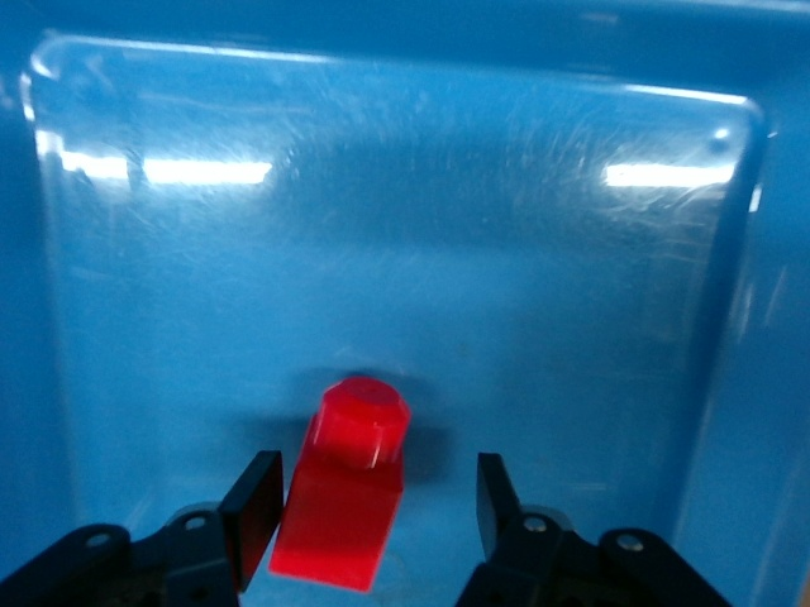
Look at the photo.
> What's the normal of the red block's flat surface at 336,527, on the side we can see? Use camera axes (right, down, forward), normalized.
(0.04, 0.21, -0.98)
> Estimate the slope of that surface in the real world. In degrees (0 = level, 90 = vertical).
2°
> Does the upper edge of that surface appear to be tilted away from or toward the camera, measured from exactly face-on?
Toward the camera
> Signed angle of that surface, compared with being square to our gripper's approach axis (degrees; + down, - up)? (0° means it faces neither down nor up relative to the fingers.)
8
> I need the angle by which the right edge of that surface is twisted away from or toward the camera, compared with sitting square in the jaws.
3° away from the camera
